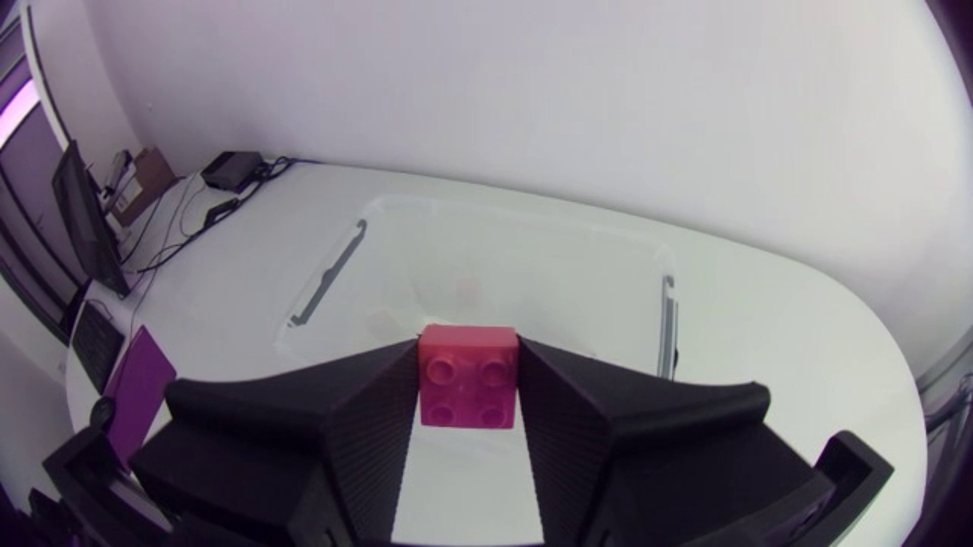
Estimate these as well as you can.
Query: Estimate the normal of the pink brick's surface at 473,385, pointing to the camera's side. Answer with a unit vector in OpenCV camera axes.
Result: x=0.03, y=0.18, z=-0.98
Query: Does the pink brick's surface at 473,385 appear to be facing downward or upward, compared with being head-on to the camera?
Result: Downward
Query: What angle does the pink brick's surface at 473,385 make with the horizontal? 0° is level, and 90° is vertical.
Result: 49°
